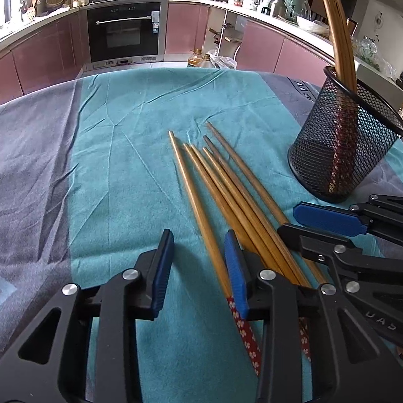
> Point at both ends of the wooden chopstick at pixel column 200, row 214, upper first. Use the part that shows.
column 169, row 130 and column 231, row 297
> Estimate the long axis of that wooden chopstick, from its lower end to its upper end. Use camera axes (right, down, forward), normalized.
(-0.32, -0.83, 0.47)
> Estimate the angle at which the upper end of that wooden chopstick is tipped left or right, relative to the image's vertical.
20 degrees left.
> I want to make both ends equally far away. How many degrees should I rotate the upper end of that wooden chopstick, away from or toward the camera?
Turn it 30 degrees toward the camera.
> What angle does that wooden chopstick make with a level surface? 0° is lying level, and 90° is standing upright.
1 degree.
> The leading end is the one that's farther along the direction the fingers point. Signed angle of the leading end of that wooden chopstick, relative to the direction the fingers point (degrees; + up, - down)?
40
